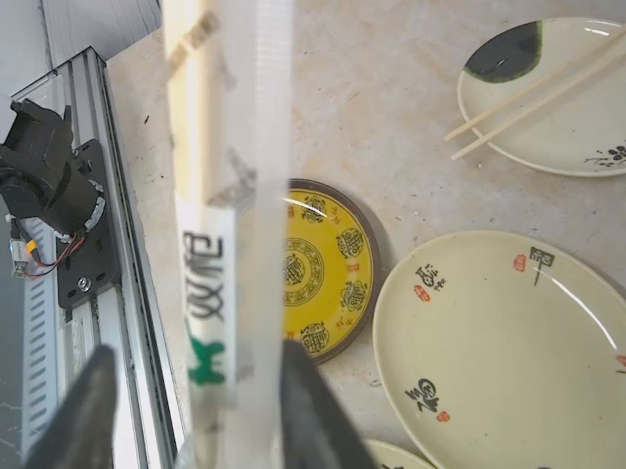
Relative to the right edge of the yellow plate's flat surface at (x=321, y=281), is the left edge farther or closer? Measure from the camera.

farther

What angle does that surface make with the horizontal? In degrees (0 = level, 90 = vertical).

1 degree

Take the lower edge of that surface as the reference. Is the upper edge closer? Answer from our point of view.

no

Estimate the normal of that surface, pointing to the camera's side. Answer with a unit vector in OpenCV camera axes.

(-0.20, -0.41, -0.89)

